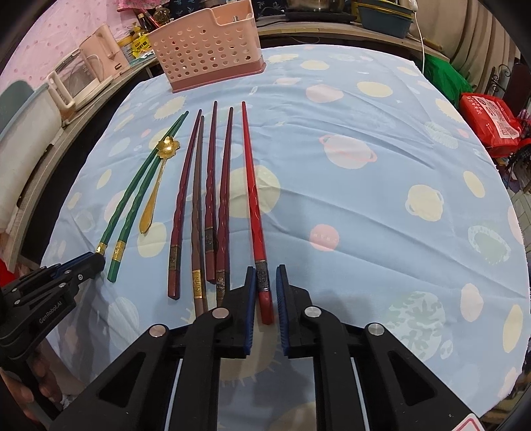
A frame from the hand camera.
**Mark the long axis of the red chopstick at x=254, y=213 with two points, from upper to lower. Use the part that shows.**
x=243, y=101 and x=268, y=324

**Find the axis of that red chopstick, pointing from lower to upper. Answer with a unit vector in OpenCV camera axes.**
(-0.12, -0.85, 0.52)

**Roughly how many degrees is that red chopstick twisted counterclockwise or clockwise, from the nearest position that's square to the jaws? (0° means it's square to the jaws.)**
counterclockwise by 10 degrees

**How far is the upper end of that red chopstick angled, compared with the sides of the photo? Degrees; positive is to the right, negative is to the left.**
-6

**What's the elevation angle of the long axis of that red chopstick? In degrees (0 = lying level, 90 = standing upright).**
1 degree

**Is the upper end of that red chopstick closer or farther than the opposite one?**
farther

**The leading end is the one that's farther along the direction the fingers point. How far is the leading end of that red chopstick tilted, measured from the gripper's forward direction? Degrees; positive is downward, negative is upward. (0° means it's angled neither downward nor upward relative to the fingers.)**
-46

